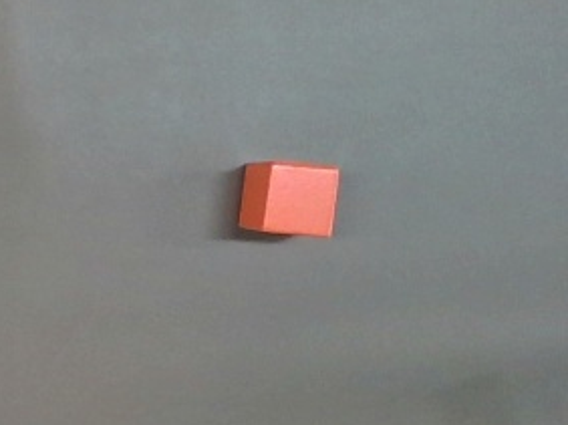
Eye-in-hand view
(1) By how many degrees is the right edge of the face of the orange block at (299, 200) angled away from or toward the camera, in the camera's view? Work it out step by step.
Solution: Normal (right, down, forward): x=0.40, y=0.00, z=-0.91
Result: away from the camera by 25 degrees
